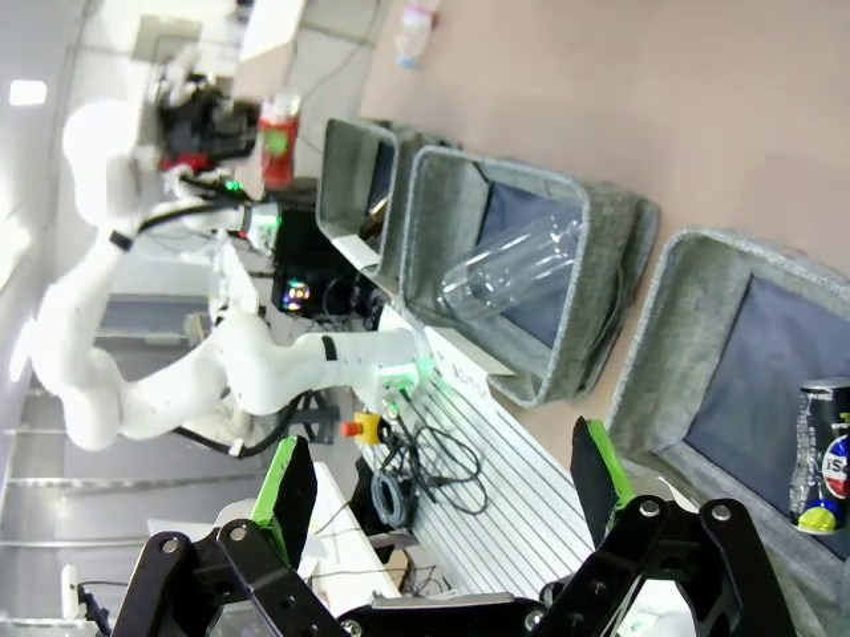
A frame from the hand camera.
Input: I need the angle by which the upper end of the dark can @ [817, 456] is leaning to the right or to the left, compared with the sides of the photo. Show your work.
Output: Ends: upper [822, 379]; lower [807, 533]
Result: To the right by 6°
